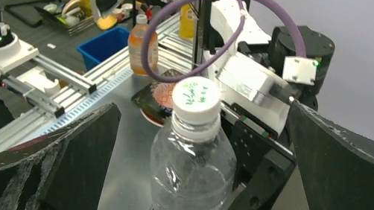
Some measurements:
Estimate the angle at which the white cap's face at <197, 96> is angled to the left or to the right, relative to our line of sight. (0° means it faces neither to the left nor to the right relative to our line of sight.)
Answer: 5 deg left
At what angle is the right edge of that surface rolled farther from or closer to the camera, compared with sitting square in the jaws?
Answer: 3 deg closer
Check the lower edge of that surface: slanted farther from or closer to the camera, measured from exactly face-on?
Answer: Closer
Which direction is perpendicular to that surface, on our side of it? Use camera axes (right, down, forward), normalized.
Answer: x=-0.09, y=-0.60, z=-0.79
